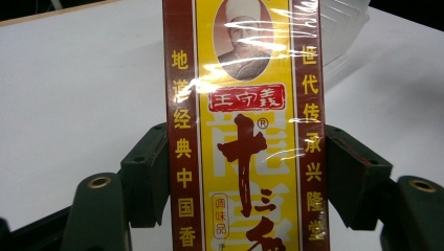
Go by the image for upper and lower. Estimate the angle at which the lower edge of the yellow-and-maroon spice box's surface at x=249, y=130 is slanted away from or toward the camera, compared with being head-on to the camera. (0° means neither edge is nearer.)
0°
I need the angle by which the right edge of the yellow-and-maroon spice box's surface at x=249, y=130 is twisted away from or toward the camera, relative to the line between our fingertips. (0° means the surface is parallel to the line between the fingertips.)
0°
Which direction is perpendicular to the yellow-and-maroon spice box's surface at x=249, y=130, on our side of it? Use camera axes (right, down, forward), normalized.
x=-0.01, y=-0.03, z=-1.00
